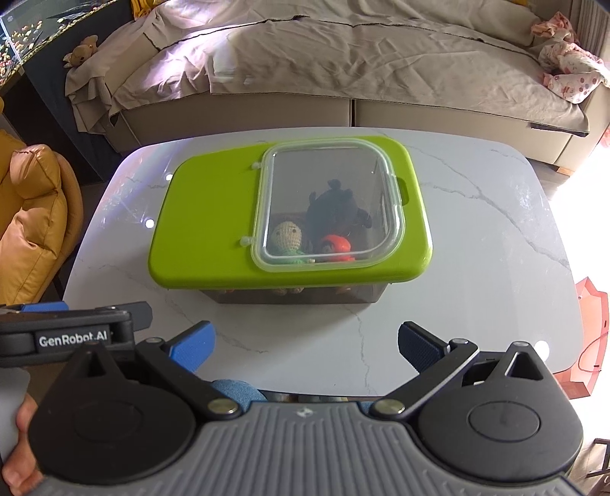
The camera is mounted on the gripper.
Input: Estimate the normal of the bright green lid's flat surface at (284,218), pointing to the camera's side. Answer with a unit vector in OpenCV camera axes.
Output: x=-0.13, y=-0.46, z=-0.88
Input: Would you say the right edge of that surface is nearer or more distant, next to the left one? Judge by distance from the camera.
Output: nearer
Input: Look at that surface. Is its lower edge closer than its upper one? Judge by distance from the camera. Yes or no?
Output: yes
